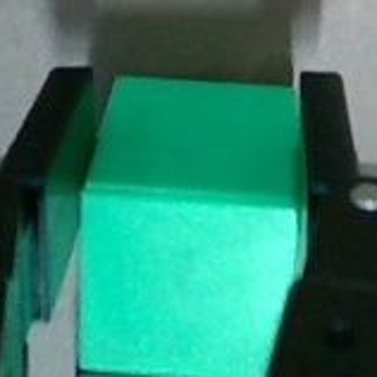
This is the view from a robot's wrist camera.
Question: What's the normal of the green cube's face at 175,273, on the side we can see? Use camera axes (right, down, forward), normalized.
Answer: (-0.12, 0.58, -0.80)

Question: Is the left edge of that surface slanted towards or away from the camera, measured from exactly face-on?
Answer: Away from the camera.

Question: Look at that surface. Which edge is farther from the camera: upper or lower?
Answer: The lower edge.

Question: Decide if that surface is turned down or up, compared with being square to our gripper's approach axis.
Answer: Down.

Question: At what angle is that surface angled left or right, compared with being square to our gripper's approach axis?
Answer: Left by 3 degrees.

